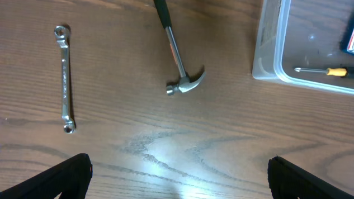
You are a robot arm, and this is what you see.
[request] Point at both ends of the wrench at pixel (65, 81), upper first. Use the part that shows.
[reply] (63, 26) and (68, 133)
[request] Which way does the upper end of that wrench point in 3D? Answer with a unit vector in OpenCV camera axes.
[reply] (-0.05, -1.00, 0.01)
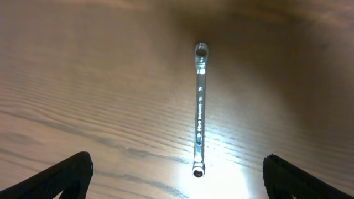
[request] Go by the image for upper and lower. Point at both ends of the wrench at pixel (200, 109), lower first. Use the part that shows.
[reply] (198, 177) and (202, 42)
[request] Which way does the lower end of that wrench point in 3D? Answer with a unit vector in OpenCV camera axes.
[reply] (-0.02, 1.00, 0.09)
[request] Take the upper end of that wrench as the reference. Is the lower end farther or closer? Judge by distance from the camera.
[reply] farther
